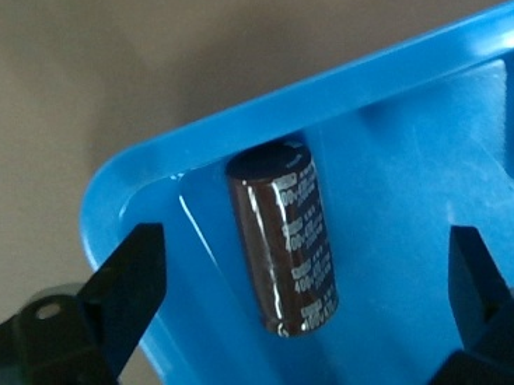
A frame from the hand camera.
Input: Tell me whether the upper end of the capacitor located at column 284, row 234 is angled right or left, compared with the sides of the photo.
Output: left
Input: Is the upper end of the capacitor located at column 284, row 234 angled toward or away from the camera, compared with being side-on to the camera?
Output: toward the camera
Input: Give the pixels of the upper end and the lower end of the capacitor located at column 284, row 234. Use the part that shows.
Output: column 265, row 143 and column 304, row 332
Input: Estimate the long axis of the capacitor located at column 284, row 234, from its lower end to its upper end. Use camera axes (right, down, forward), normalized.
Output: (-0.20, -0.85, -0.48)
